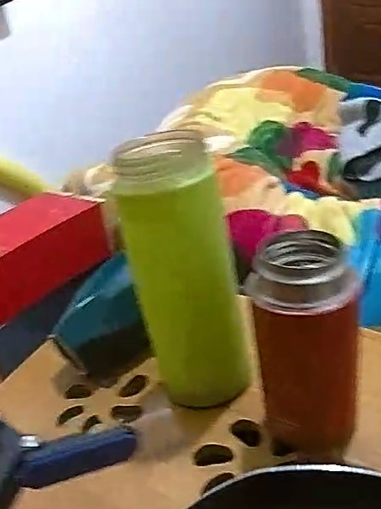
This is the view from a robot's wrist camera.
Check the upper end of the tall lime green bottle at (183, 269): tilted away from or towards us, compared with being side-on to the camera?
towards us

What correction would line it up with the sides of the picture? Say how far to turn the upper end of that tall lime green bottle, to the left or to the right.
turn it 14° to the right

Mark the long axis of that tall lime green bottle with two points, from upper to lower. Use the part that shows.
(153, 134) and (218, 404)

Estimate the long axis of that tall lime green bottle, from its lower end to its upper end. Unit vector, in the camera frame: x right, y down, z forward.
(-0.21, -0.88, -0.42)

